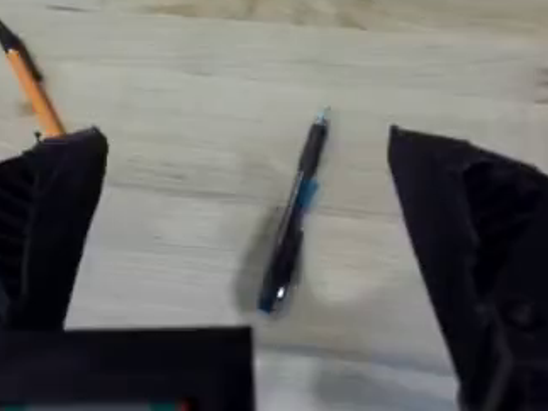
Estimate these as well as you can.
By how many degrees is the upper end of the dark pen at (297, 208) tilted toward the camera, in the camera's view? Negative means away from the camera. -5
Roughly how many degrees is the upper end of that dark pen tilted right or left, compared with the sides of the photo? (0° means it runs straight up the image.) right by 15°
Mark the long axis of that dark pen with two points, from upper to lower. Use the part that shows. (323, 108) and (269, 314)
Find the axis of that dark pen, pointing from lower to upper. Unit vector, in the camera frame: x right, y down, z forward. [0.27, -0.96, 0.09]
